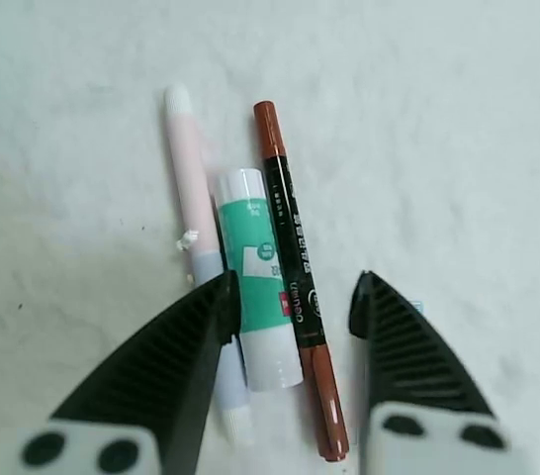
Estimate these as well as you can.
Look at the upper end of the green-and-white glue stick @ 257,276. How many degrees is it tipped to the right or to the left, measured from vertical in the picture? 11° left
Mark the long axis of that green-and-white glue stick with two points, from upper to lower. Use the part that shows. 237,168 and 278,389
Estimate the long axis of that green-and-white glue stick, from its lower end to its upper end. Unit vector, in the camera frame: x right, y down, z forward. (-0.19, -0.97, 0.14)
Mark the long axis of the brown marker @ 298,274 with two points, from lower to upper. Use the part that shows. 337,461 and 262,101
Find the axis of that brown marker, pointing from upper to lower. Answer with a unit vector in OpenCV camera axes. (0.19, 0.97, -0.18)
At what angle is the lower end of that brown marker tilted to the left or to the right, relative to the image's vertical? 12° right
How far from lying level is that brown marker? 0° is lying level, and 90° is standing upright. 1°
